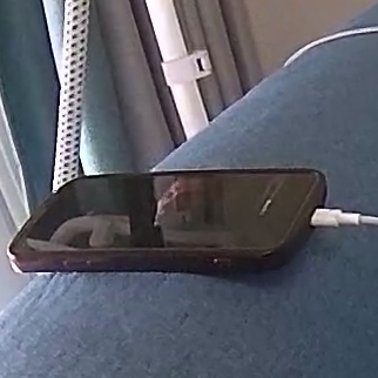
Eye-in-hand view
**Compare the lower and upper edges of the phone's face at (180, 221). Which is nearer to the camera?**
the lower edge

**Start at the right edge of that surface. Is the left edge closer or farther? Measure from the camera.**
farther

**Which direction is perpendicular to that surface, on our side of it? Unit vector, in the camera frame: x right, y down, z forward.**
(-0.23, -0.85, -0.47)

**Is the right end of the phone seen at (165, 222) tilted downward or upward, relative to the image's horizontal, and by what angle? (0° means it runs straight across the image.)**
4° upward

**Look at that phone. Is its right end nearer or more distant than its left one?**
nearer

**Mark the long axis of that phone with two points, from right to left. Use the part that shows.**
(325, 216) and (9, 235)

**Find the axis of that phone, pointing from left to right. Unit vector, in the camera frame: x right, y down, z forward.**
(0.92, -0.03, -0.38)

